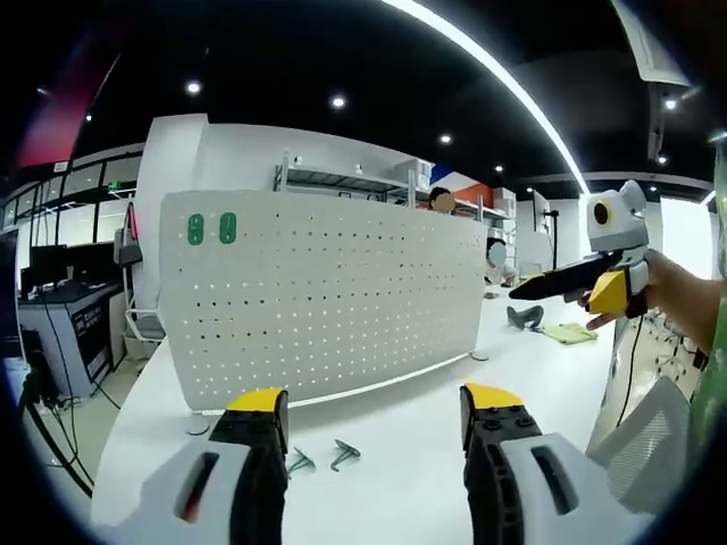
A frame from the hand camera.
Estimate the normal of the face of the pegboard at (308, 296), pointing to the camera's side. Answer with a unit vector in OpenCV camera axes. x=0.47, y=0.10, z=-0.88
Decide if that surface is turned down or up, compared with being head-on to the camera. down
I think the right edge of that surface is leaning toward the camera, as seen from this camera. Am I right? no
